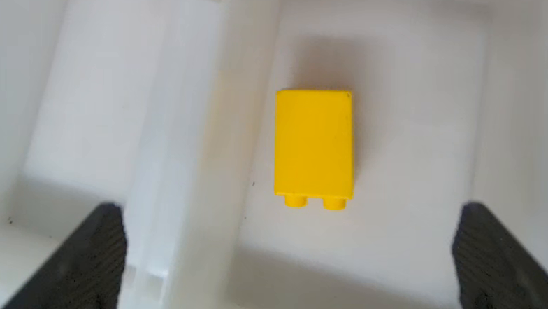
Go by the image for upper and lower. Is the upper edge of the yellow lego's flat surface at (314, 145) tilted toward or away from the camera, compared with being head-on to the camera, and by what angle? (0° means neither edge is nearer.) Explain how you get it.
Normal (right, down, forward): x=-0.20, y=0.15, z=-0.97
Result: Toward the camera by 8°
